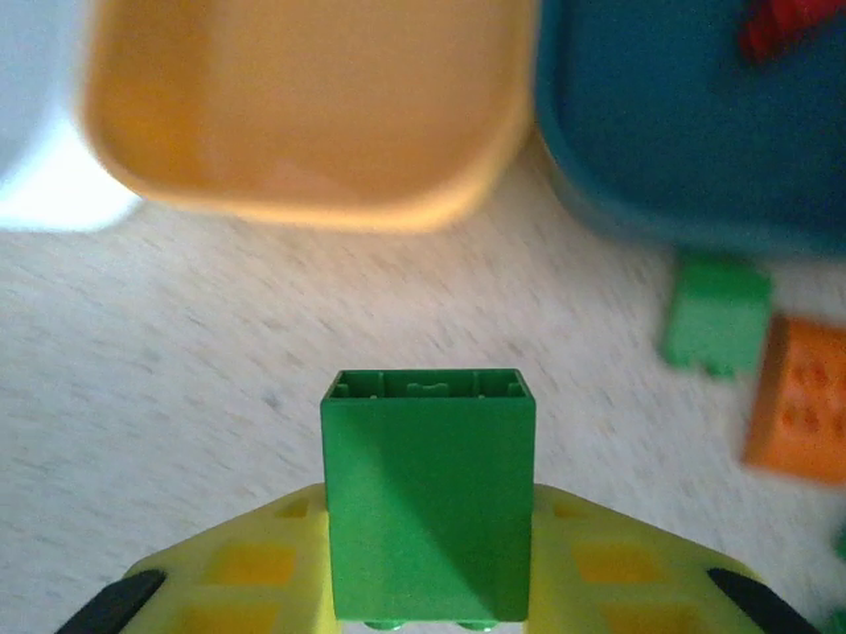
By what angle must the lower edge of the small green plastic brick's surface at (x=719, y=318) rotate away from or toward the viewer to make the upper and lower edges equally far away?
turn it 4 deg away from the viewer
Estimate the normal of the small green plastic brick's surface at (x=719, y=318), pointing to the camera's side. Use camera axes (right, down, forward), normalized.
[-0.21, -0.07, -0.97]
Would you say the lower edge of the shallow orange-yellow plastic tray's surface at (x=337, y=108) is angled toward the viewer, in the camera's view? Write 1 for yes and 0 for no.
1
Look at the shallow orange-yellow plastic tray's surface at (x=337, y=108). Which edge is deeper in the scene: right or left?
the left edge
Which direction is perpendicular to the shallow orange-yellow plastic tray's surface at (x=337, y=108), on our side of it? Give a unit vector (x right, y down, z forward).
[-0.14, -0.07, -0.99]
